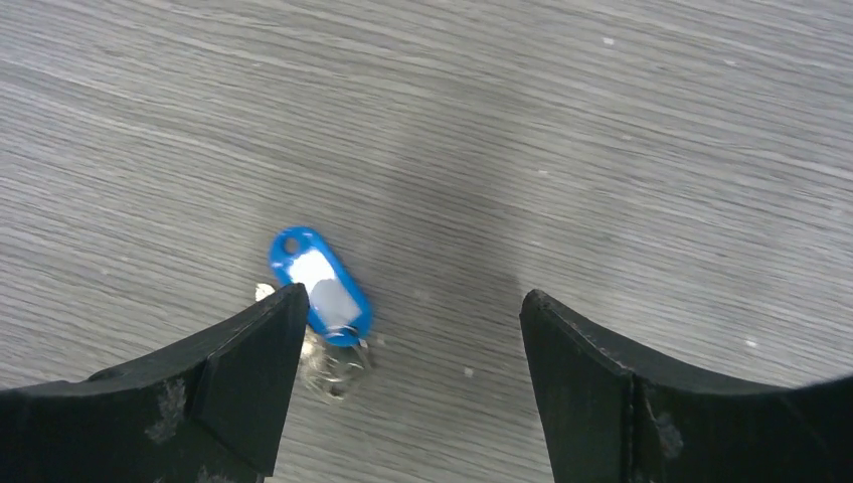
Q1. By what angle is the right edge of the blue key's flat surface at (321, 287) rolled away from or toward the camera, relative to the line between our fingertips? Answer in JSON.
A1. {"direction": "toward", "degrees": 2}

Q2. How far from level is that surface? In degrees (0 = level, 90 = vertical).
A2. 0 degrees.

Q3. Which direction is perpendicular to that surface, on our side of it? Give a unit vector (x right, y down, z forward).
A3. x=-0.02, y=0.01, z=-1.00

